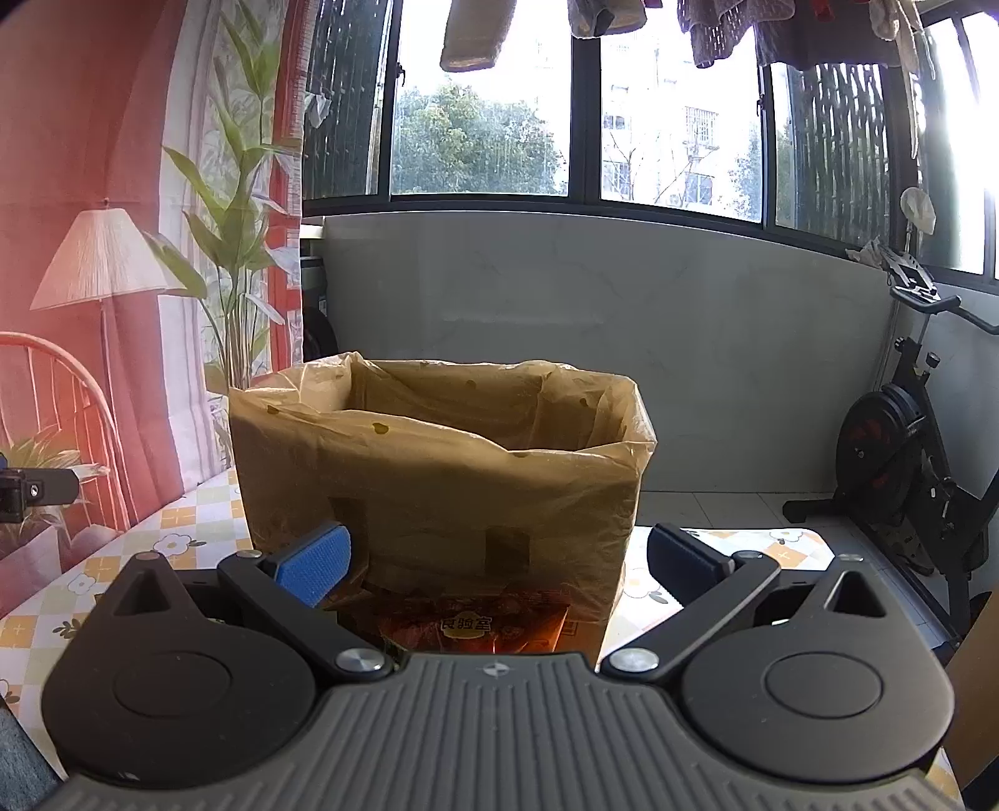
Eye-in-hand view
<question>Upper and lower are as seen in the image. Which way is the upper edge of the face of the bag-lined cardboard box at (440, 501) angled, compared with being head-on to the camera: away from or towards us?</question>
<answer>towards</answer>
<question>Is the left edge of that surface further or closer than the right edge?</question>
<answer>further</answer>
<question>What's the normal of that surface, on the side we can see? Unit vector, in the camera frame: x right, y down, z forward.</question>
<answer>[-0.24, 0.32, -0.92]</answer>
